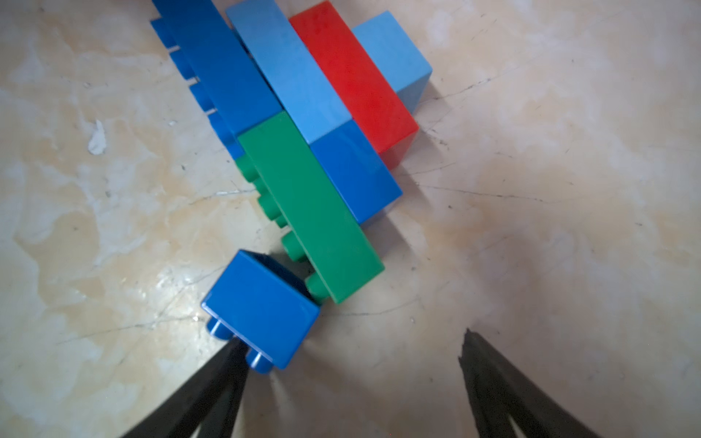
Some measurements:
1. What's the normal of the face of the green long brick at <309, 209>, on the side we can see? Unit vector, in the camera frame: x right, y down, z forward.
[0.09, -0.20, -0.98]
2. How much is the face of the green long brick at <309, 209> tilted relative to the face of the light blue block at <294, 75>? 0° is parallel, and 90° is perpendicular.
1 deg
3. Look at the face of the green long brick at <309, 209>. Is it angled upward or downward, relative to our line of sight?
up
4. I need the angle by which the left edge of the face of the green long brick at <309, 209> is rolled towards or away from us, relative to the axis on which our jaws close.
6 deg towards
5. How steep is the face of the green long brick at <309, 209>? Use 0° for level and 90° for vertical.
1 deg
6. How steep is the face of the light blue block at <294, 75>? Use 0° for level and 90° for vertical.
1 deg
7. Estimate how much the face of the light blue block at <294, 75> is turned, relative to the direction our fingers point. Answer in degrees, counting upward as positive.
38
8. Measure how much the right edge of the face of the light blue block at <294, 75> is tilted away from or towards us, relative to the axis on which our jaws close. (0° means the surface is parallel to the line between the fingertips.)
5 deg away
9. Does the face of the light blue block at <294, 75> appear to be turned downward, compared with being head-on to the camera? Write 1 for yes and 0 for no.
0
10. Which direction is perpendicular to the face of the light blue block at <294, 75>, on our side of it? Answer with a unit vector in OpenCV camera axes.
[0.08, -0.19, -0.98]
